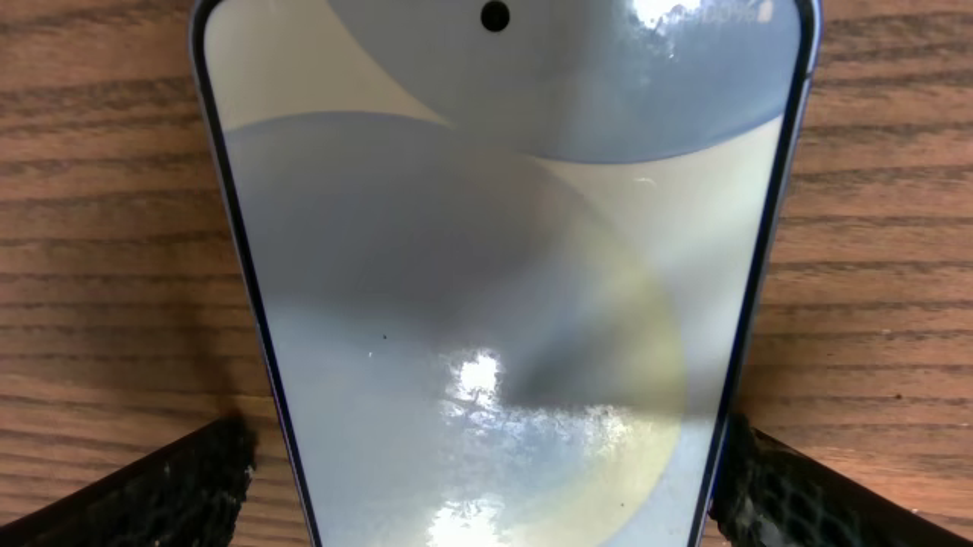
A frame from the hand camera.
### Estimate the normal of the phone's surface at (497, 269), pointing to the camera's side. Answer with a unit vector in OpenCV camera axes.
[-0.03, 0.42, -0.91]

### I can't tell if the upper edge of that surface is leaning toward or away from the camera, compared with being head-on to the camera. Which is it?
toward

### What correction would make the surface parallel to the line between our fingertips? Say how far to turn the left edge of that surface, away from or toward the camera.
turn it 1° toward the camera

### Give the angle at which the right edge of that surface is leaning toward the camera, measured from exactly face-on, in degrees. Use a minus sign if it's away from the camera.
0

